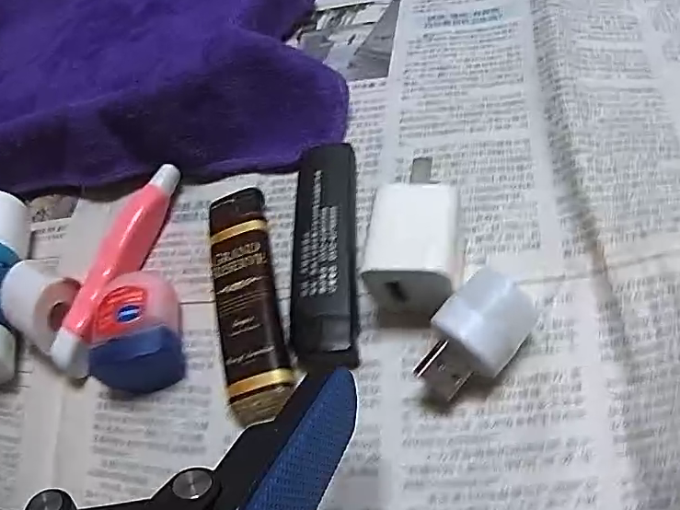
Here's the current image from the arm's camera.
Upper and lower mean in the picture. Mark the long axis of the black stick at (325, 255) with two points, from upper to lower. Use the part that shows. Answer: (329, 143) and (326, 367)
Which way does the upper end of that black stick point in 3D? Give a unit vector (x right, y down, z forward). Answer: x=0.00, y=-0.85, z=0.52
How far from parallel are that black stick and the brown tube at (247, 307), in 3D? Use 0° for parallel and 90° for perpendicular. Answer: 11 degrees.
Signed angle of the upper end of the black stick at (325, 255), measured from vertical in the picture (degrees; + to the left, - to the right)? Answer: -1
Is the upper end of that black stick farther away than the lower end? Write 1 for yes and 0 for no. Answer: 1
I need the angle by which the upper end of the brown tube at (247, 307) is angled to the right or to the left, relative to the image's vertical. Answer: Left by 7 degrees.
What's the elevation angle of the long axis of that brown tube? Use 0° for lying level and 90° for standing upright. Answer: 0 degrees.
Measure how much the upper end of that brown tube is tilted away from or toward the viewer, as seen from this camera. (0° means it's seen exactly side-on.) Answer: Away by 32 degrees.
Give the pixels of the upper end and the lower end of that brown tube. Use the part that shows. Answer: (237, 188) and (266, 424)
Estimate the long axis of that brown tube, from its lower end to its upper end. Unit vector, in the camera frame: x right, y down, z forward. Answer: x=-0.18, y=-0.81, z=0.56
